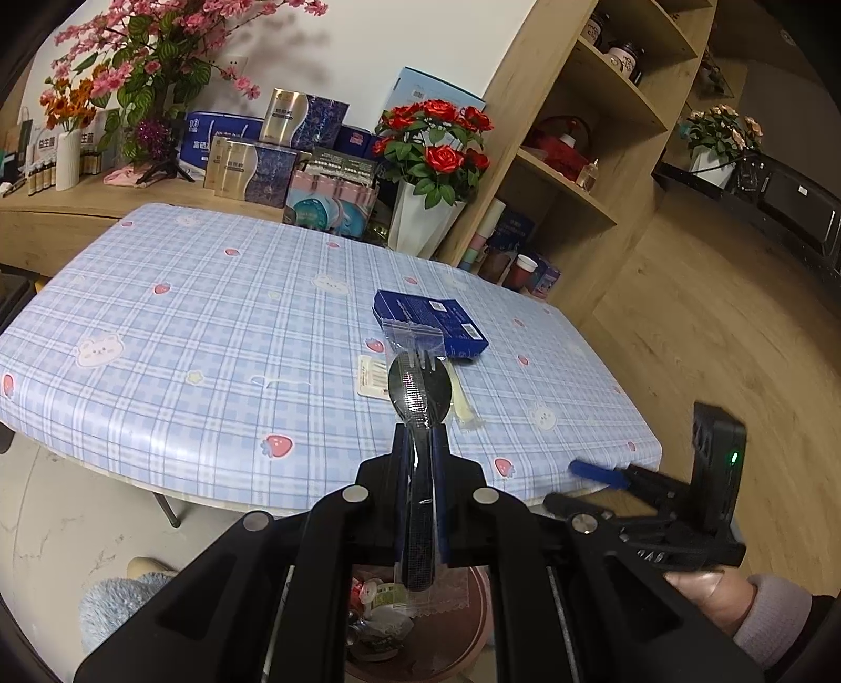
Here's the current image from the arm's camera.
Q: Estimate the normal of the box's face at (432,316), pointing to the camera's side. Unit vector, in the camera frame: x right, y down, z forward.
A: (0.42, -0.76, -0.49)
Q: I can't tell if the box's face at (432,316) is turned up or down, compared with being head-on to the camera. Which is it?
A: up
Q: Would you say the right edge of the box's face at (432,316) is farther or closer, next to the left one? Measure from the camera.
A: farther
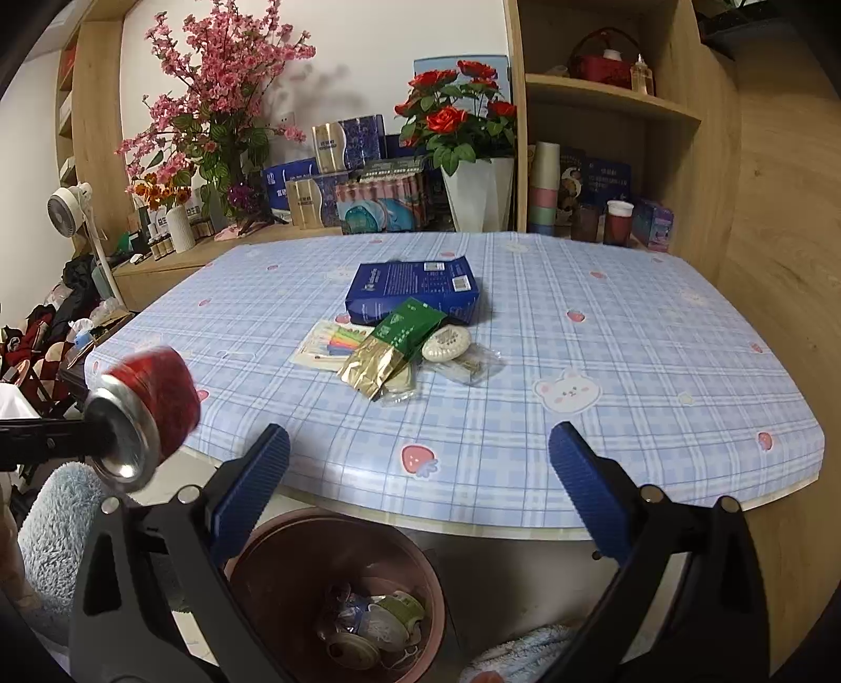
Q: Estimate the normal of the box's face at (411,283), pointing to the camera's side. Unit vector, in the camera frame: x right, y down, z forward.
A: (-0.04, -0.83, -0.56)
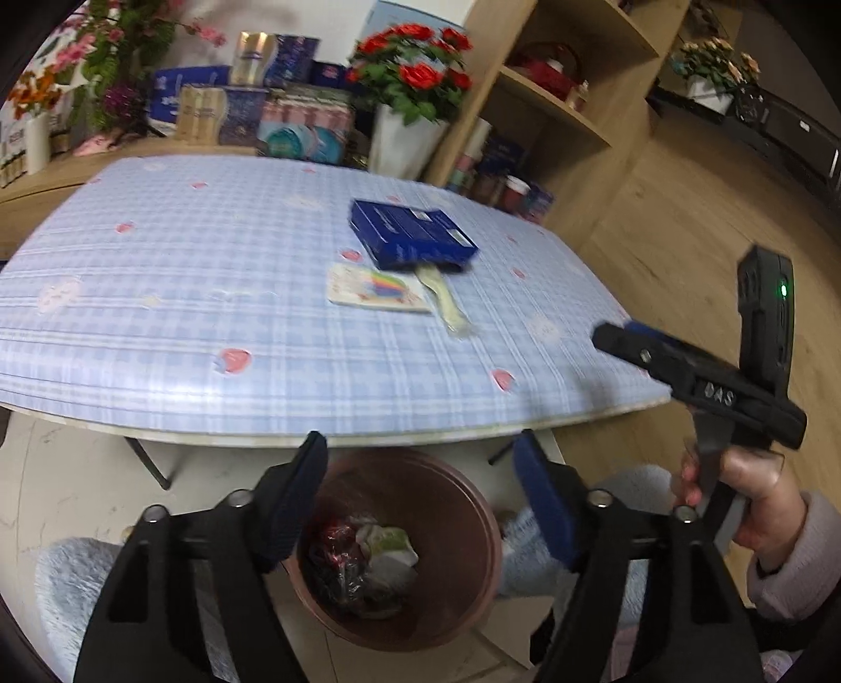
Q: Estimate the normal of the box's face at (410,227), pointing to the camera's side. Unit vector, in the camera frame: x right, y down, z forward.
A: (0.37, -0.70, -0.61)
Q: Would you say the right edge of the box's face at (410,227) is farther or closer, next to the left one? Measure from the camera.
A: farther
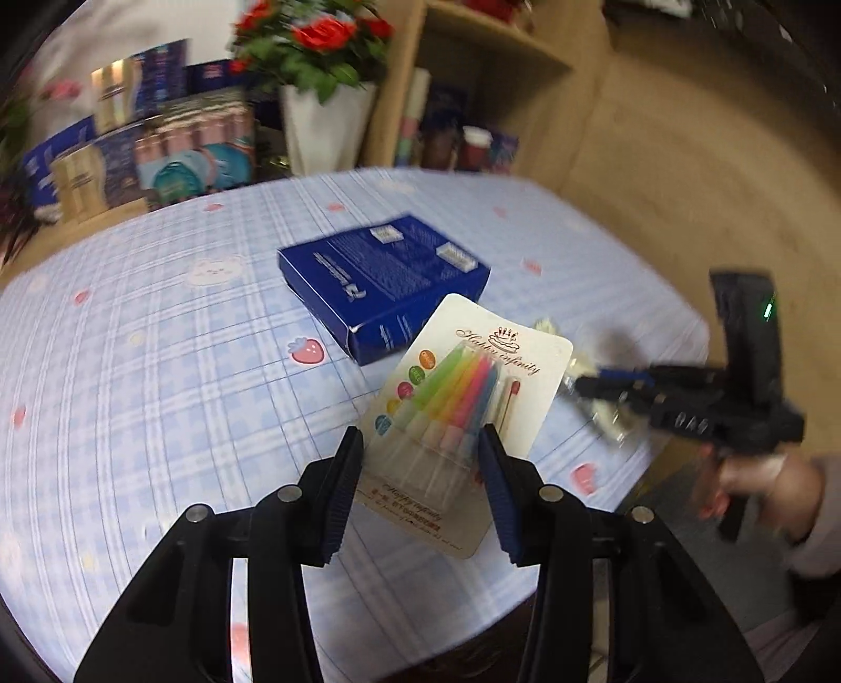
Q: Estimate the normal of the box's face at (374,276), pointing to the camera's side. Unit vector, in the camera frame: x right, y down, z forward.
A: (0.21, -0.69, -0.69)
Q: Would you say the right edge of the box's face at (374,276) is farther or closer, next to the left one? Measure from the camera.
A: farther
